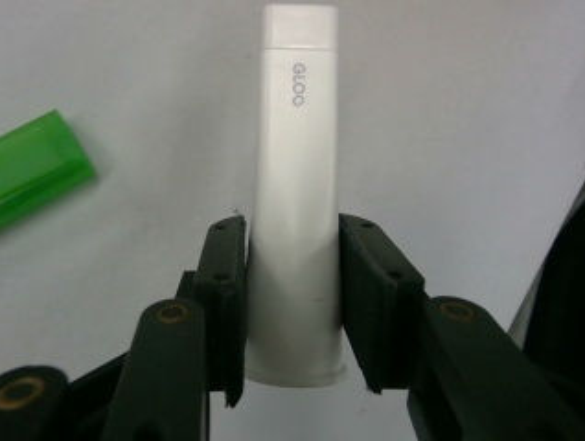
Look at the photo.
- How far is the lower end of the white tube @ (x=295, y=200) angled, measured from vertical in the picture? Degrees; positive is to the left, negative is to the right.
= 0
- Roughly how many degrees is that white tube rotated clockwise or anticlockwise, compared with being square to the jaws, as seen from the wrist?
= 0°
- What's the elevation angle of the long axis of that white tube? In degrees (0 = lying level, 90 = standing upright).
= 3°
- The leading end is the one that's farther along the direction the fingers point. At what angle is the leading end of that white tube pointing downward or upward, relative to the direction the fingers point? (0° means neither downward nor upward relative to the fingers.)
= 69° upward
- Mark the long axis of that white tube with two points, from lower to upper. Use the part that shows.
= (x=296, y=387) and (x=294, y=5)
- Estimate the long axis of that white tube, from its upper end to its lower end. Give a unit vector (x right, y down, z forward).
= (0.01, 1.00, -0.07)
